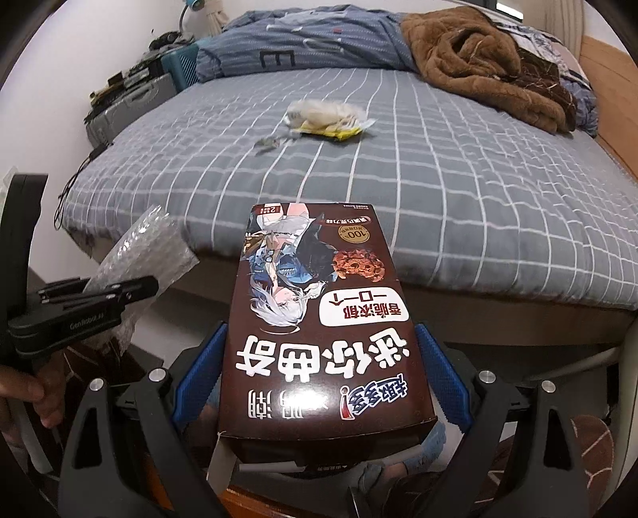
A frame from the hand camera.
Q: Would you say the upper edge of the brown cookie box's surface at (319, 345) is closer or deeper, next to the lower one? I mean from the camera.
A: Deeper
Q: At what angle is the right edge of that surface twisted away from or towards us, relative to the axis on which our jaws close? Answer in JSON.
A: {"direction": "away", "degrees": 2}
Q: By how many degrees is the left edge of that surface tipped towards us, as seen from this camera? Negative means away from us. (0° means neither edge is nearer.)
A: 1
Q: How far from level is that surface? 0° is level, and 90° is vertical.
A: 9 deg
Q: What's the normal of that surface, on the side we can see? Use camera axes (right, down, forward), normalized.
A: (0.01, -0.70, -0.71)
